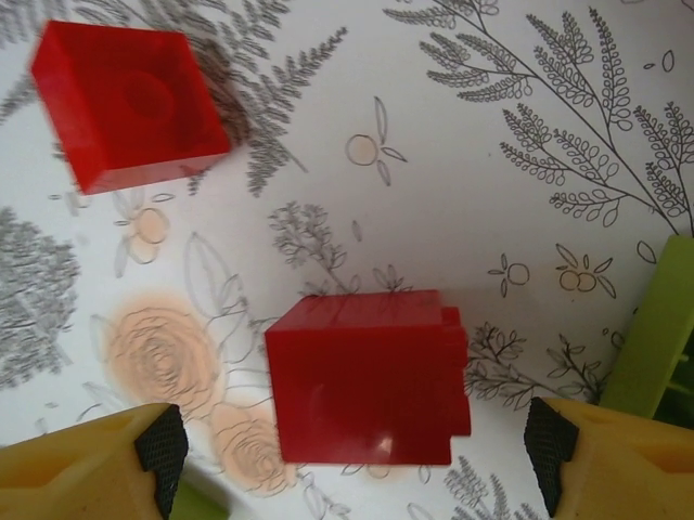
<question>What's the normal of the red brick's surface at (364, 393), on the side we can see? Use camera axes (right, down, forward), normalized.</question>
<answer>[-0.18, 0.15, -0.97]</answer>
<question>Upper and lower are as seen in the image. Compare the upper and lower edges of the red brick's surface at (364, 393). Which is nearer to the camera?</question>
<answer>the upper edge</answer>
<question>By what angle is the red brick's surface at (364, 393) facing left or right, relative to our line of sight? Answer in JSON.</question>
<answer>{"direction": "left", "degrees": 9}</answer>
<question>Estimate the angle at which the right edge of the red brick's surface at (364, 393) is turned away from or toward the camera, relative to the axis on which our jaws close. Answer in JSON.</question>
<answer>{"direction": "toward", "degrees": 10}</answer>
